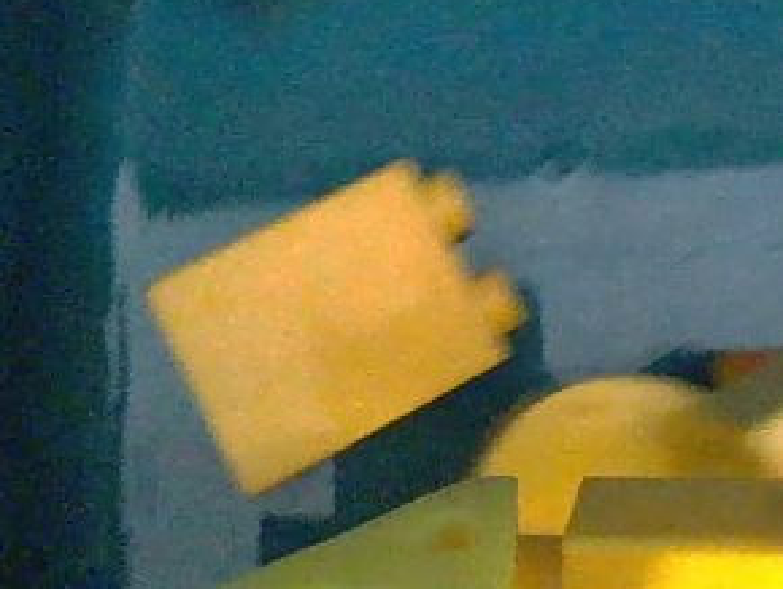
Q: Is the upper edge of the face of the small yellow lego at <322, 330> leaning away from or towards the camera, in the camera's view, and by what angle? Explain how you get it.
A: Normal (right, down, forward): x=-0.03, y=-0.07, z=-1.00
Result: away from the camera by 2°
